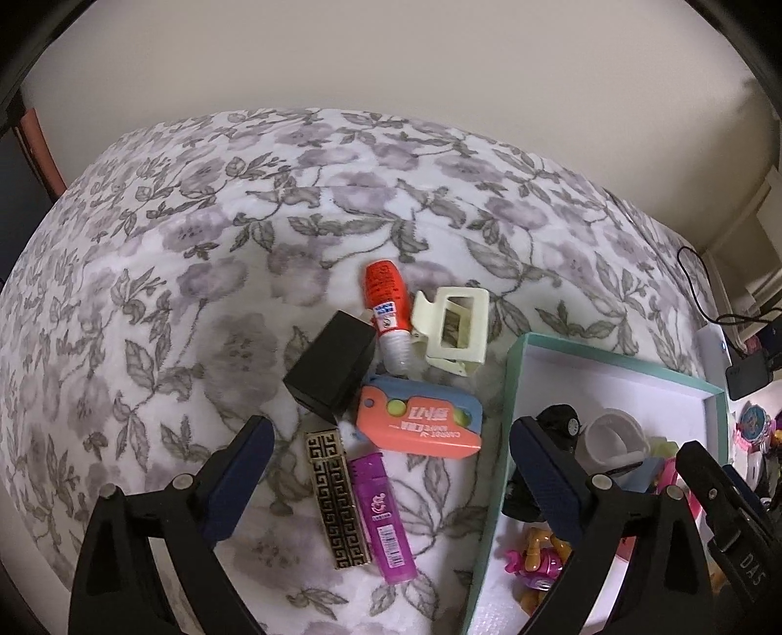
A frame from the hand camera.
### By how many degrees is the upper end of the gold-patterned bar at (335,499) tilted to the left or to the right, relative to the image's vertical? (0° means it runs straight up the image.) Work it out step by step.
Ends: upper (321,429); lower (353,567)
Result: 13 deg left.

